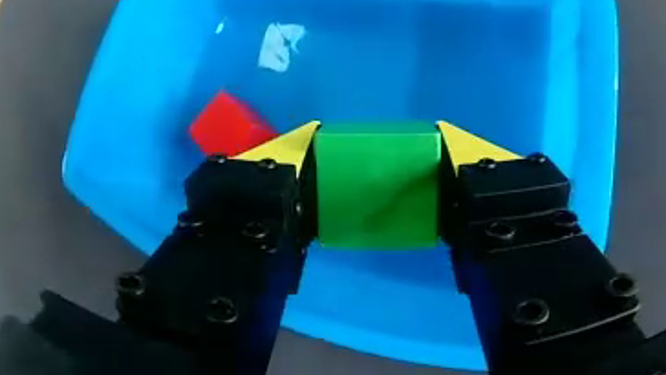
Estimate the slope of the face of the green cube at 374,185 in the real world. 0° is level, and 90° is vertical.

19°

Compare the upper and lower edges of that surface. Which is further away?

Lower

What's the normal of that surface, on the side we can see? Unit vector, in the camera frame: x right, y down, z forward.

x=-0.09, y=0.21, z=-0.97

